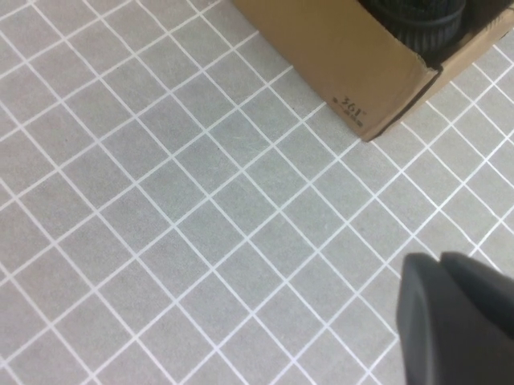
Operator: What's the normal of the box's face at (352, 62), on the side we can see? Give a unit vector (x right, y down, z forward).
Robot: [-0.70, 0.62, -0.36]
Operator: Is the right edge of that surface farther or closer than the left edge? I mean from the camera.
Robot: Closer.
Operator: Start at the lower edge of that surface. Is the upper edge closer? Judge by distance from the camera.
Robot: Yes.
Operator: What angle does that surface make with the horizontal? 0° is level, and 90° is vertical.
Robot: 90 degrees.
